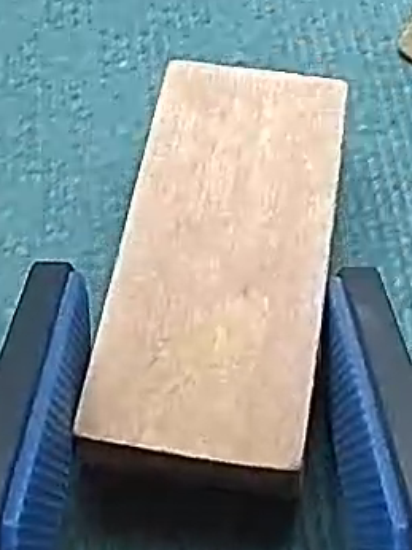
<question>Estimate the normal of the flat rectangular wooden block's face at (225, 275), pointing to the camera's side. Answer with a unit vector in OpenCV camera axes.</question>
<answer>x=-0.04, y=-0.47, z=-0.88</answer>
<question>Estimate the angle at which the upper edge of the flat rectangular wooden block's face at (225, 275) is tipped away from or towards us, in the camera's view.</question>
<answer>away from us by 28 degrees</answer>
